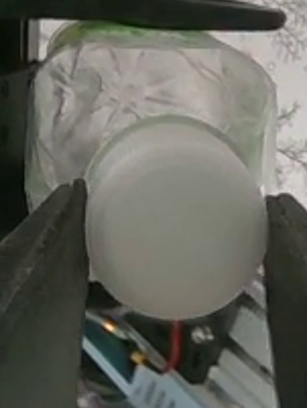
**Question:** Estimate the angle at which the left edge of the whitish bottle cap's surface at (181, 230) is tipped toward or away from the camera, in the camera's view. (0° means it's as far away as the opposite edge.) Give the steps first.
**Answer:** Normal (right, down, forward): x=0.07, y=0.21, z=-0.98
Result: 6° toward

